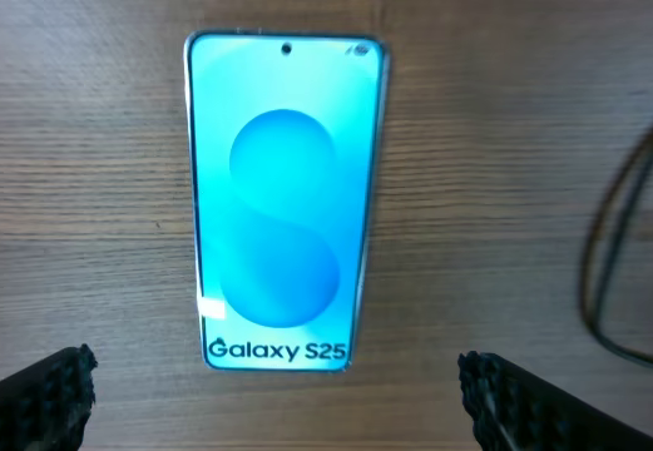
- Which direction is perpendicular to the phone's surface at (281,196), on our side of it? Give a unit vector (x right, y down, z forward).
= x=0.11, y=0.37, z=-0.92
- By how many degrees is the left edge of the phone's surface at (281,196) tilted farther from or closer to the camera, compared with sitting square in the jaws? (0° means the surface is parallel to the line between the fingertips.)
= closer to the camera by 1 degree
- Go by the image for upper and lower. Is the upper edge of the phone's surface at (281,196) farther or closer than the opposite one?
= closer
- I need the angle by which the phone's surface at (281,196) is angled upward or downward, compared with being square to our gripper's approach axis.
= upward by 4 degrees
